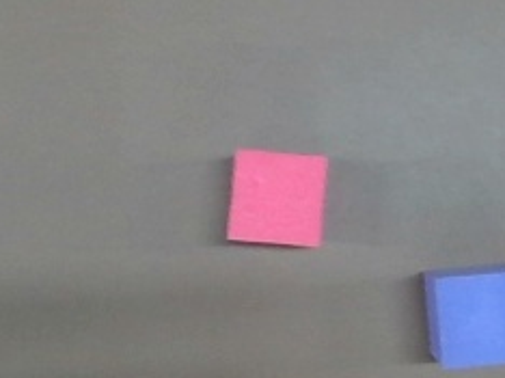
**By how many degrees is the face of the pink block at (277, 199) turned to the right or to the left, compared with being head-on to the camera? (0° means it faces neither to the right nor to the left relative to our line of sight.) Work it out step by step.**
Normal (right, down, forward): (-0.07, -0.02, -1.00)
Result: left by 2°

